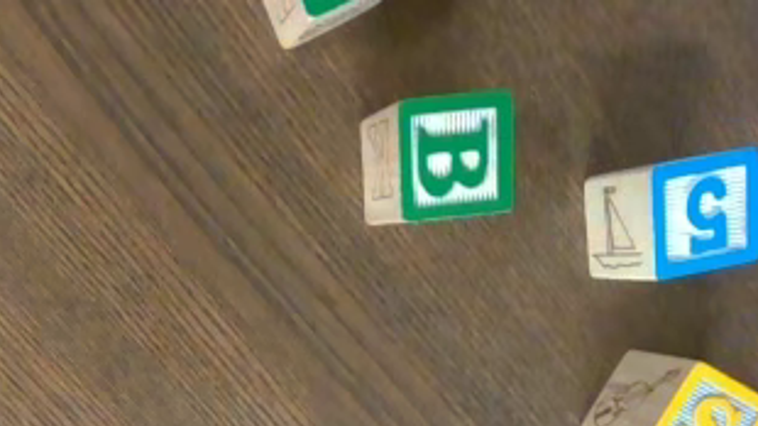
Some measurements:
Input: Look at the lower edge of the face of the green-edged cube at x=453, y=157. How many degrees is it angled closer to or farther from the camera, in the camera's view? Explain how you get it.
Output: Normal (right, down, forward): [0.30, -0.04, -0.95]
Result: Closer to the camera by 6 deg.
